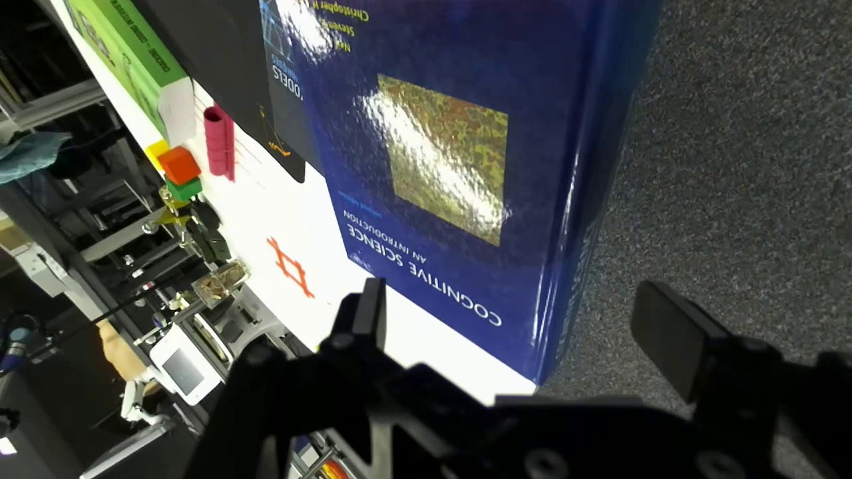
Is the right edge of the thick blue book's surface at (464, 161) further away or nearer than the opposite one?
nearer
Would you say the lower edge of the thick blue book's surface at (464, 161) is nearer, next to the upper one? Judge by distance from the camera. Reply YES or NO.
NO
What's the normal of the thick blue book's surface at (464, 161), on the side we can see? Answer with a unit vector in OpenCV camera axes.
(-0.65, 0.55, -0.52)
